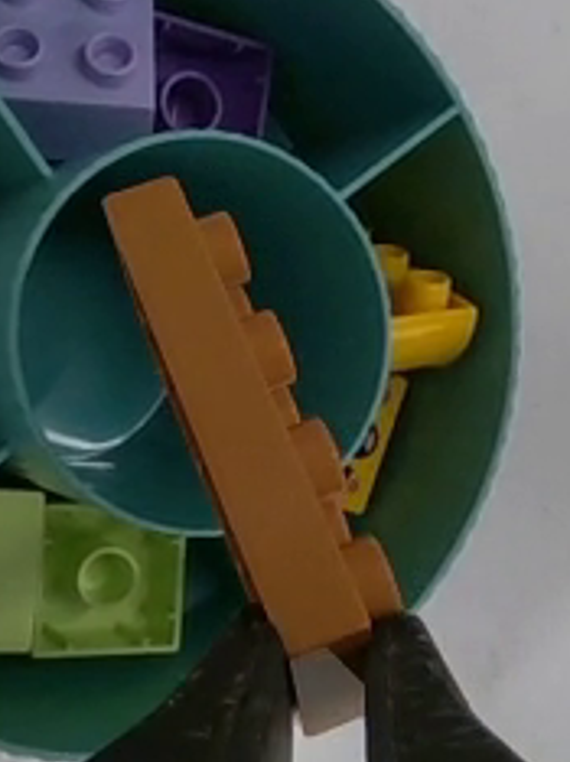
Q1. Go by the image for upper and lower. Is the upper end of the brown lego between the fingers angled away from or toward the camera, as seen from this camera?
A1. away from the camera

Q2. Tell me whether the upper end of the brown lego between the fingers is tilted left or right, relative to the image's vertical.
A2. left

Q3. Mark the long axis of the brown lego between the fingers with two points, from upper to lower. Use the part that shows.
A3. [148, 181] and [347, 649]

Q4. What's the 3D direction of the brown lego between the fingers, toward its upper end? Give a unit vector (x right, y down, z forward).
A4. [-0.37, -0.83, 0.42]

